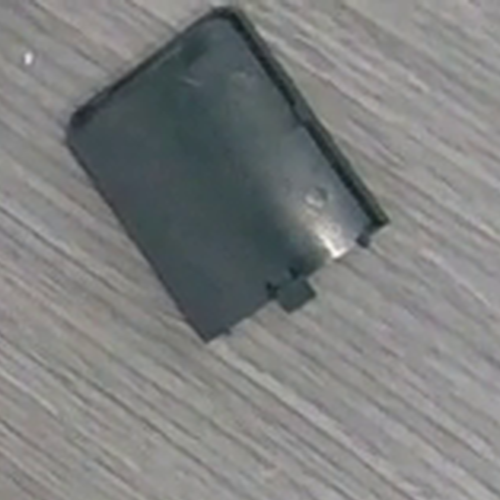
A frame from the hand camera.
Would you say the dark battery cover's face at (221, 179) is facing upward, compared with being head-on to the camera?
yep

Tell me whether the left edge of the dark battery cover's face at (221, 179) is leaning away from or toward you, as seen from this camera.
toward

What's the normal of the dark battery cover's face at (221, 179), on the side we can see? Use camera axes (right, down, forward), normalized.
x=0.21, y=-0.15, z=-0.97

